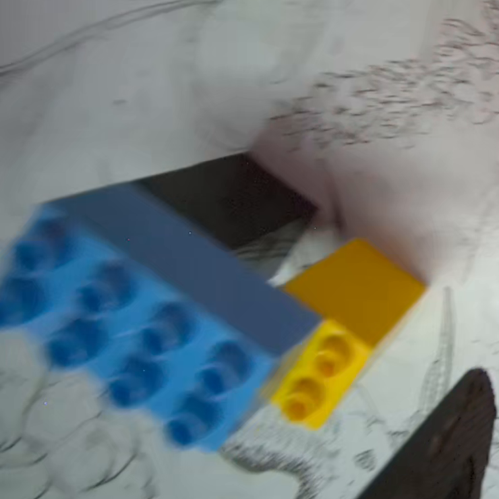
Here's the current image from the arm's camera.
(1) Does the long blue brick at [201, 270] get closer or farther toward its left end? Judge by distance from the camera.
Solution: Farther.
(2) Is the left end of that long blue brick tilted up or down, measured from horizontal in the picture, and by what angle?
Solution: Up by 36 deg.
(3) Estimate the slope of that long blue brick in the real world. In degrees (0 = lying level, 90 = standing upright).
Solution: 1 deg.
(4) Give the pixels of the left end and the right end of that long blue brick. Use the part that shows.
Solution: [81, 182] and [301, 342]
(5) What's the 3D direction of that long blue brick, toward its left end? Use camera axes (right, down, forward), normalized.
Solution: x=-0.69, y=-0.63, z=0.35
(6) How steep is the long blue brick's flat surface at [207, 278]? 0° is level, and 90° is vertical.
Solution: 88 deg.
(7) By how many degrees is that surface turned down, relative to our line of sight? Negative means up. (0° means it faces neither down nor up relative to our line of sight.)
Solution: -45
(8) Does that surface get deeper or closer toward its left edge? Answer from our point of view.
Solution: Closer.
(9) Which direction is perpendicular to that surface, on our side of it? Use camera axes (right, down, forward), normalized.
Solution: x=0.33, y=-0.70, z=-0.64
